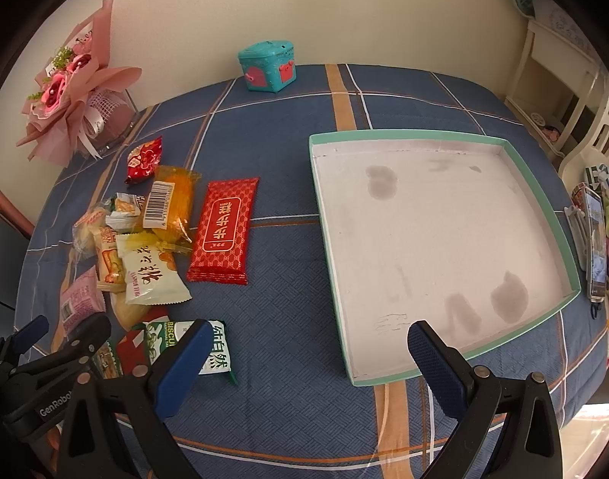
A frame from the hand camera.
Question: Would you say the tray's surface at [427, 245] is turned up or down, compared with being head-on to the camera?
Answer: up

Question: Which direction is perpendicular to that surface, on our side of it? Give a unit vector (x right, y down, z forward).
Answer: [-0.10, -0.46, -0.88]

